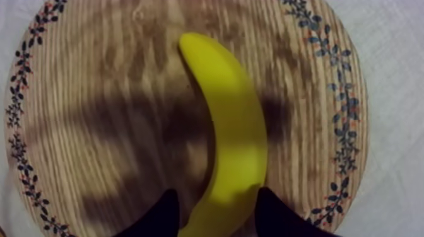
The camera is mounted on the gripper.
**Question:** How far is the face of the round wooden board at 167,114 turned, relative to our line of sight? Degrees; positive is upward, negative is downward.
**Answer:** -2

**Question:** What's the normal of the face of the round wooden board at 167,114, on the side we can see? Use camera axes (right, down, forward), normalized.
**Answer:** x=-0.03, y=0.05, z=-1.00

